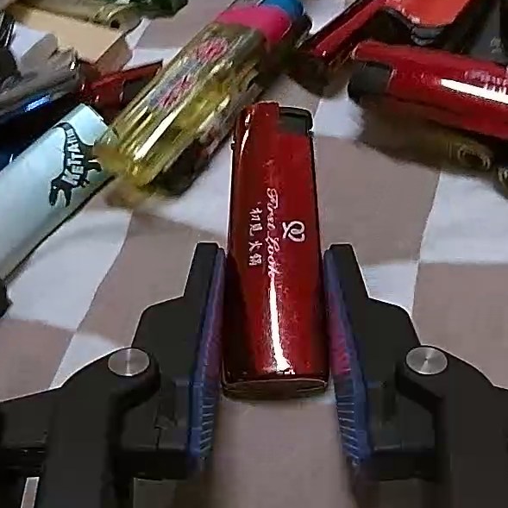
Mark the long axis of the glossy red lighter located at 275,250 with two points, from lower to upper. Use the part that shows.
276,398 and 275,102
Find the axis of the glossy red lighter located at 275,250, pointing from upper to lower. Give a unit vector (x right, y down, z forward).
(-0.02, 0.89, -0.46)
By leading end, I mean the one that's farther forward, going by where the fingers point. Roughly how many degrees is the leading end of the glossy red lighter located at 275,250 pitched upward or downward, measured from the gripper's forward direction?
Upward by 34 deg.
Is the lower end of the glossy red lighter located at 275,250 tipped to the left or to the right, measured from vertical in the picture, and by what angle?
0 deg.
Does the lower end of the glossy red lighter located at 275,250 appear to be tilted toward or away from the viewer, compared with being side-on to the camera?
Toward the viewer.
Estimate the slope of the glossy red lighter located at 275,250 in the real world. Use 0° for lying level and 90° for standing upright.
1 deg.
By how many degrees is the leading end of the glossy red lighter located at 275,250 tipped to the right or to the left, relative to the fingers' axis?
0 deg.
